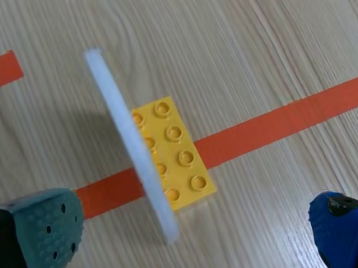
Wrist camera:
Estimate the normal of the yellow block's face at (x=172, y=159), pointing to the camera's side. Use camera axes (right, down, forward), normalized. [0.02, -0.36, -0.93]
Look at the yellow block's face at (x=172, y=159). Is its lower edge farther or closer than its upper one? Closer.
